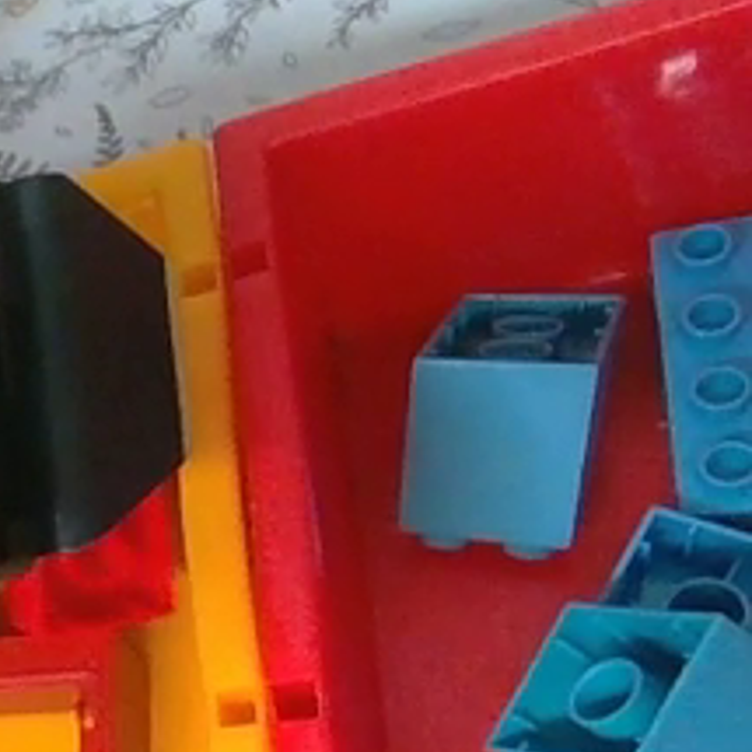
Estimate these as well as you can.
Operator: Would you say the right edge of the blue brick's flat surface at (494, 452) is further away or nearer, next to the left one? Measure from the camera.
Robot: Nearer
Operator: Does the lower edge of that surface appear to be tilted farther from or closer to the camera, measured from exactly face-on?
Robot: Farther
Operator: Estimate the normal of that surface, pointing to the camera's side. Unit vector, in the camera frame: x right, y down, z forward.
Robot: [-0.29, 0.32, -0.90]
